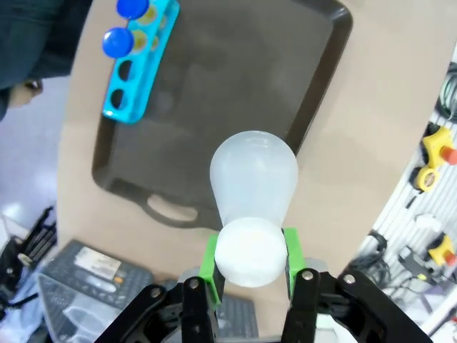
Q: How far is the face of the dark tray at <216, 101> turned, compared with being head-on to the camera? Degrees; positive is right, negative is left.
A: -4
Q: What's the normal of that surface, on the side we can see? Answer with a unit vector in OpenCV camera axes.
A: (-0.02, 0.38, -0.93)
